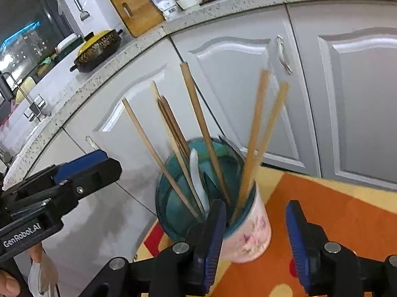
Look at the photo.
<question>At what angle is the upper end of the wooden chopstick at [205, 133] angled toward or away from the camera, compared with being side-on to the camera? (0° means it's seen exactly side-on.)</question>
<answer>Toward by 12°</answer>
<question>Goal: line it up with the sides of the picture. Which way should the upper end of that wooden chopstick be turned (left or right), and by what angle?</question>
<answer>Turn it right by 18°</answer>
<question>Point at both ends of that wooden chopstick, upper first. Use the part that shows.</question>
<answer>[184, 62] and [229, 203]</answer>
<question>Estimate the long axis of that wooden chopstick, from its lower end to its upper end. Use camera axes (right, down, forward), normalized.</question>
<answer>(-0.32, -0.92, -0.23)</answer>
